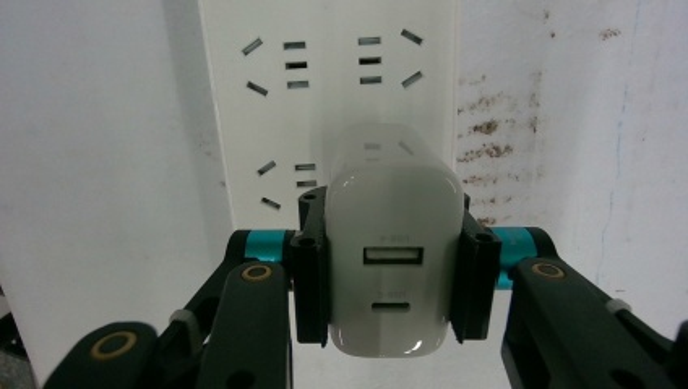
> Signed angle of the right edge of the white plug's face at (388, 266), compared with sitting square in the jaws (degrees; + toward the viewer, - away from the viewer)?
1
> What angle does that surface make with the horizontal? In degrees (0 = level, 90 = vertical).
1°
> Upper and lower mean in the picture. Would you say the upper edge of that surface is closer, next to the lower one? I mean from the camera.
yes
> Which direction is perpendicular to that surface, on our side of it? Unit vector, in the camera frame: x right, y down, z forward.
x=-0.01, y=0.29, z=-0.96
